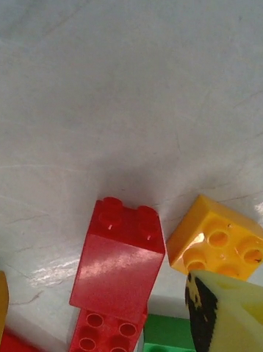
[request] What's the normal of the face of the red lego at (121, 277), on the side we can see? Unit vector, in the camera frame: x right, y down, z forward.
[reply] x=0.00, y=0.32, z=-0.95
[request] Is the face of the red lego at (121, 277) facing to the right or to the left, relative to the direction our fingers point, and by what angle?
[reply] Left by 7 degrees
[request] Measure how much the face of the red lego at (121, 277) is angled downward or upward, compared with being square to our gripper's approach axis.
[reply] Up by 7 degrees
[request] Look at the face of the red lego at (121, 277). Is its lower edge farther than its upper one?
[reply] Yes
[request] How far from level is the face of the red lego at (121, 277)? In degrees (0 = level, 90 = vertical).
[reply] 0 degrees
